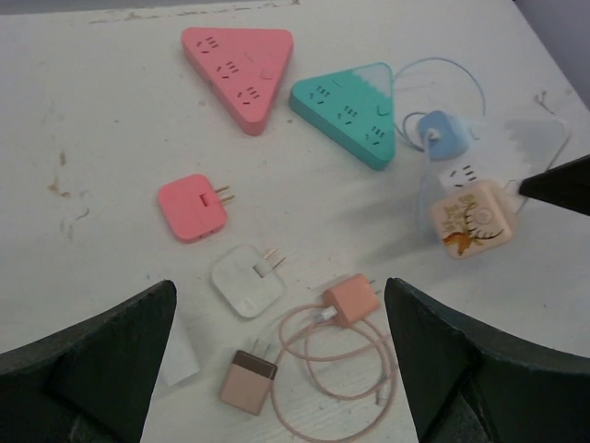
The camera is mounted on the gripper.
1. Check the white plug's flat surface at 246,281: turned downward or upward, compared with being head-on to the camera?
up
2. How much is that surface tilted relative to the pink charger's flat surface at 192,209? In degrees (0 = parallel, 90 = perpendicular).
1 deg
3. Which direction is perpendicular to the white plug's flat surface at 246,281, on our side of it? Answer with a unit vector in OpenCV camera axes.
[0.24, -0.37, -0.90]
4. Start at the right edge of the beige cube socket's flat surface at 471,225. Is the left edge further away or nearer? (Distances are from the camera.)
further away
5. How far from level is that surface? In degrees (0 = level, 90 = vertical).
56 deg
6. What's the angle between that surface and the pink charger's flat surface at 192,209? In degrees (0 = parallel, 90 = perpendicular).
57 deg
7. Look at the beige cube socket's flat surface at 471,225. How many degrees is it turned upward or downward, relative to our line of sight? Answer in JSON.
{"direction": "down", "degrees": 6}
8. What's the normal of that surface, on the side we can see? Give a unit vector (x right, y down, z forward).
[-0.59, 0.09, -0.80]
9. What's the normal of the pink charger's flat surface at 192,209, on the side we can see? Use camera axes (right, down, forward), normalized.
[0.24, -0.35, -0.90]
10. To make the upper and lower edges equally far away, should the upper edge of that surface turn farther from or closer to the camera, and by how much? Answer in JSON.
{"turn": "closer", "degrees": 22}
